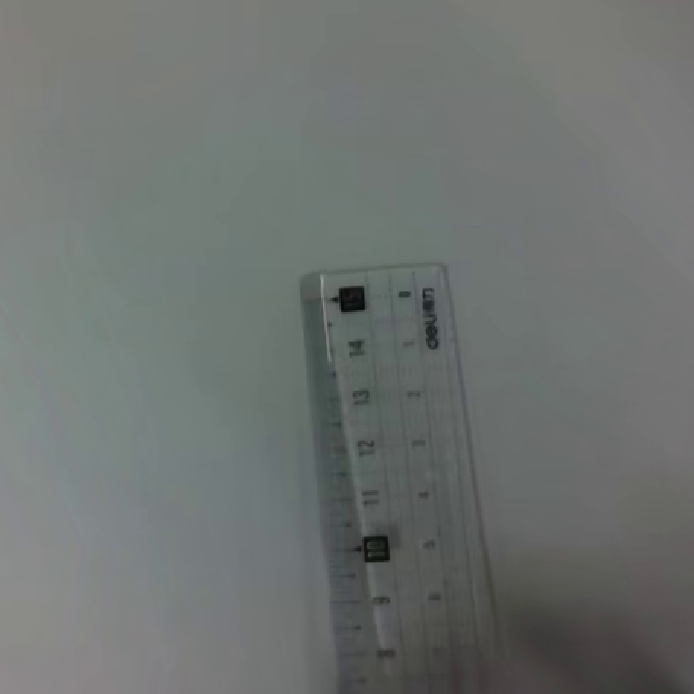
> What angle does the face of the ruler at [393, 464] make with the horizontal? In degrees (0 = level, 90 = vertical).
1 degree.
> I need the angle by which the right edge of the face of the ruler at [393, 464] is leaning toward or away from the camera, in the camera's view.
6 degrees away from the camera.
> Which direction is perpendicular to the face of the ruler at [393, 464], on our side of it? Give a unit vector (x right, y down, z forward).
(0.06, 0.01, -1.00)
